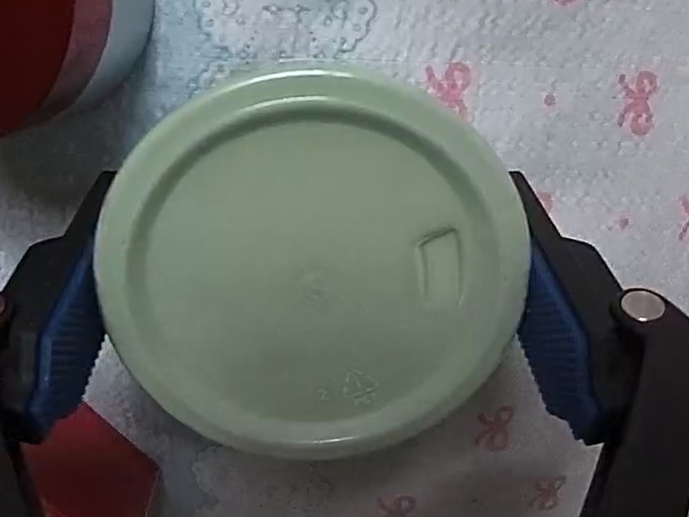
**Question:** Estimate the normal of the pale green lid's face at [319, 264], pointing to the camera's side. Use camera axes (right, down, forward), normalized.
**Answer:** [0.07, 0.31, -0.95]

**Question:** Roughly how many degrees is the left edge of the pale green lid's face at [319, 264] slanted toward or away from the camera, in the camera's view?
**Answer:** toward by 2 degrees

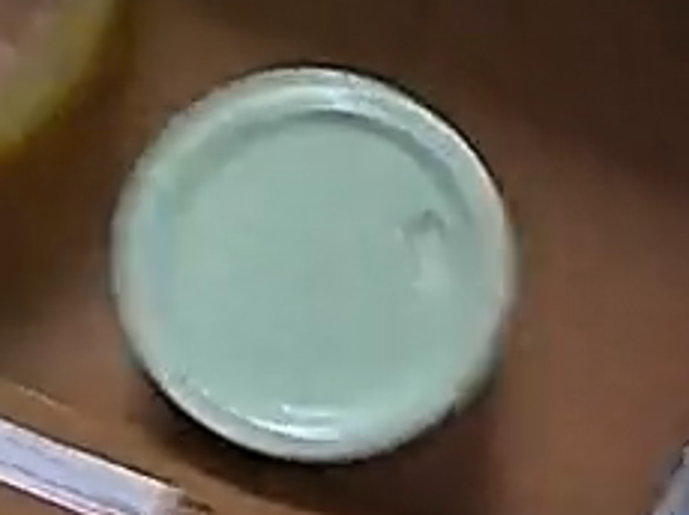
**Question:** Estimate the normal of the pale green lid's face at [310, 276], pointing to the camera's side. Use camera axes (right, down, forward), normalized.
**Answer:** [0.00, -0.11, -0.99]

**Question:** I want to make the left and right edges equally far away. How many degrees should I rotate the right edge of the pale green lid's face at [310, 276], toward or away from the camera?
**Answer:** turn it away from the camera by 1 degree

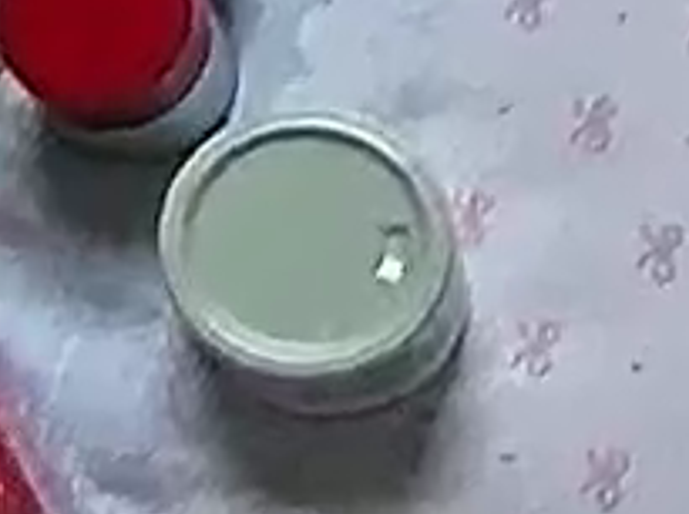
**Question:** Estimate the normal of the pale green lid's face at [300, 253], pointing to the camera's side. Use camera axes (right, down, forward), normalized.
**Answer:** [-0.14, -0.29, -0.95]

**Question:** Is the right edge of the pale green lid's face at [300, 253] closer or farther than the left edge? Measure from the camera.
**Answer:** closer

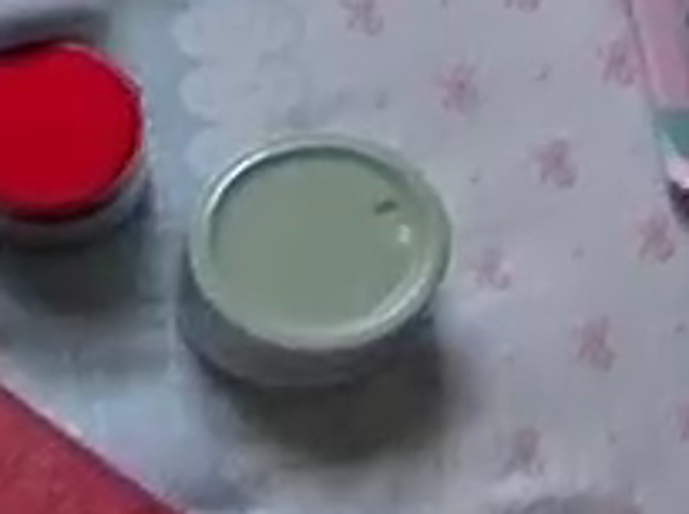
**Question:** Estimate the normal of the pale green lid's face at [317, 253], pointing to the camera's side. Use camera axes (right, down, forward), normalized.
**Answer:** [0.12, -0.38, -0.92]

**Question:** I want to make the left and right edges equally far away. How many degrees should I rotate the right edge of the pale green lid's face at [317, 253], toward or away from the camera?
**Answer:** turn it toward the camera by 7 degrees

